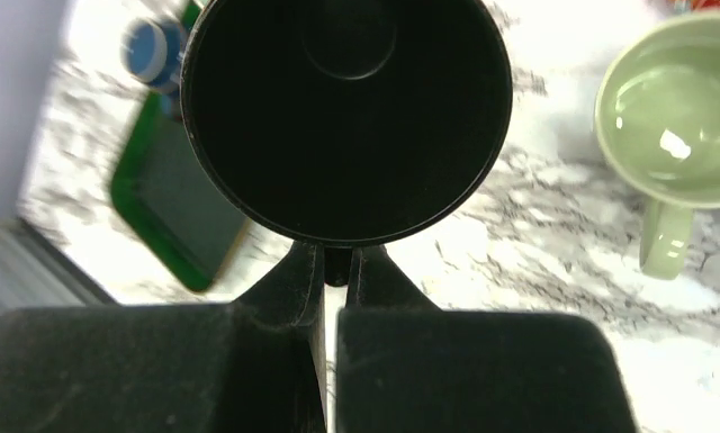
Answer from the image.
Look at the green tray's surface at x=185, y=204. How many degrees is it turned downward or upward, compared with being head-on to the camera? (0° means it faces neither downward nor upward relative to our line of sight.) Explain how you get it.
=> Normal (right, down, forward): (-0.44, 0.10, -0.89)
Result: Down by 6°
